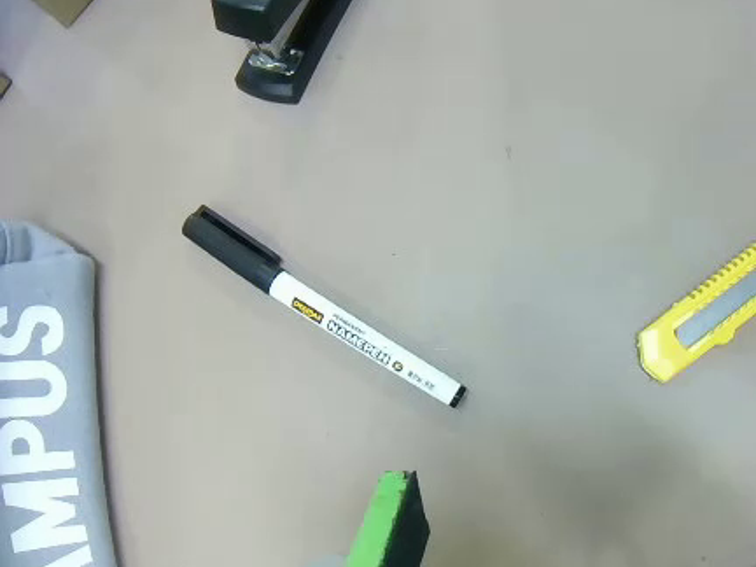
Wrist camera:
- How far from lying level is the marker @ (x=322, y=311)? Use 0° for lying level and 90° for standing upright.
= 4 degrees
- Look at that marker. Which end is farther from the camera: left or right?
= left
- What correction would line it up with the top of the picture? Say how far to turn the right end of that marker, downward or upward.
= turn it 34 degrees up
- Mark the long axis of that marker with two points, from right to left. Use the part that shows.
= (x=460, y=401) and (x=188, y=216)
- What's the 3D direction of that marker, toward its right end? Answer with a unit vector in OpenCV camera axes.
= x=0.83, y=0.54, z=-0.17
